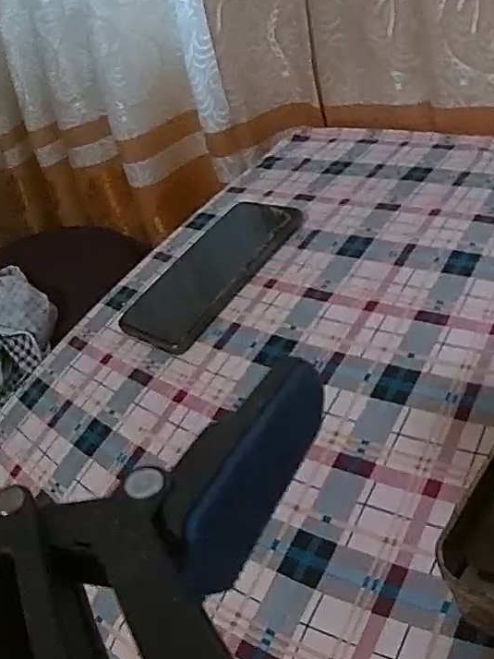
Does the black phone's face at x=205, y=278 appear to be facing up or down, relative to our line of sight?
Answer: Up
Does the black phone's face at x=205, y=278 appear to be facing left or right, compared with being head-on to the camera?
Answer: Left
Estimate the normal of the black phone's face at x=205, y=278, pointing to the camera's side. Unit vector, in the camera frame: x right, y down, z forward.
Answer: (-0.34, -0.71, -0.62)
